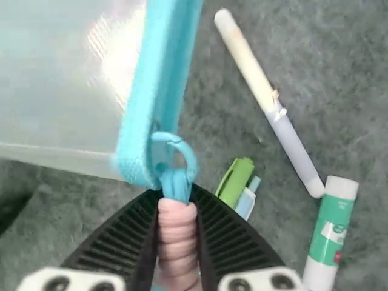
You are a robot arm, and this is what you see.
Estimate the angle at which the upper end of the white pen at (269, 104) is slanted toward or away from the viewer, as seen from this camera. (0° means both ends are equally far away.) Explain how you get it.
Ends: upper (218, 11); lower (321, 196)
Axis, lower to upper (right, down, forward): (-0.51, -0.85, -0.09)
Result: 7° toward the viewer
